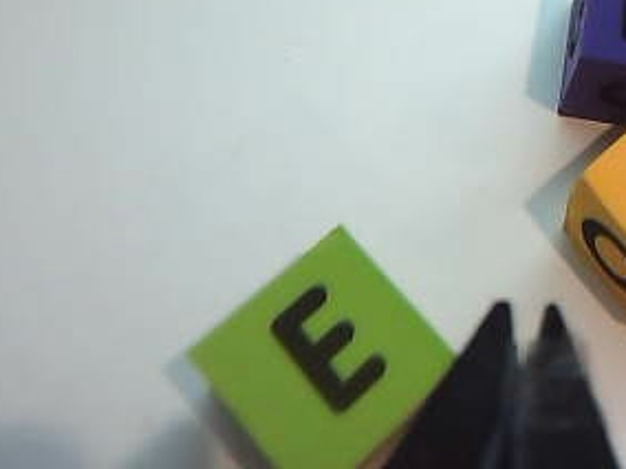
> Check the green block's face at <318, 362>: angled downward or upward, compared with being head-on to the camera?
up
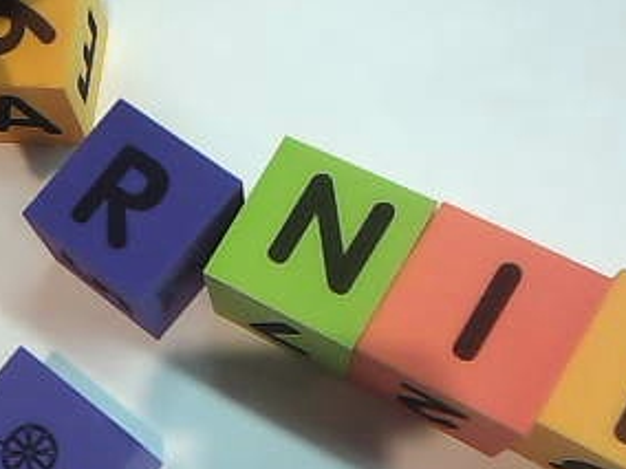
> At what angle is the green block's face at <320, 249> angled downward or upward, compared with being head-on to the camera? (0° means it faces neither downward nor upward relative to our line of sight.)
up by 17°
